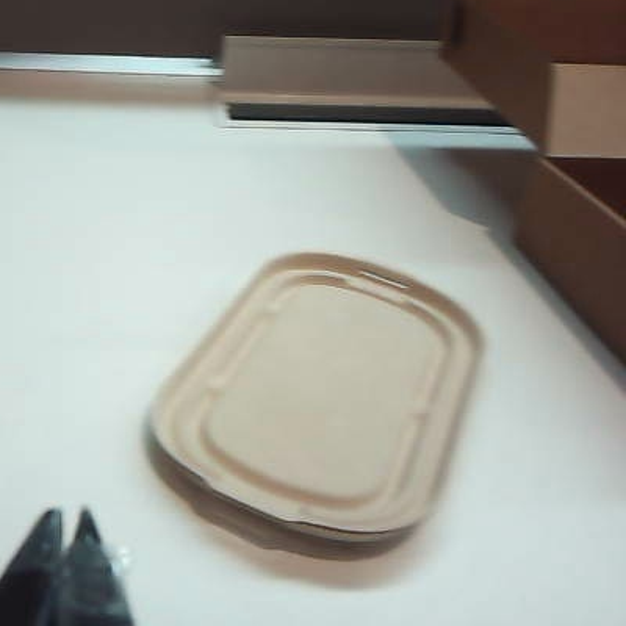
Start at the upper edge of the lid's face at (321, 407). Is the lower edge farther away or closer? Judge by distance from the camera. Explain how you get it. Normal (right, down, forward): (0.16, -0.82, -0.55)
Result: closer
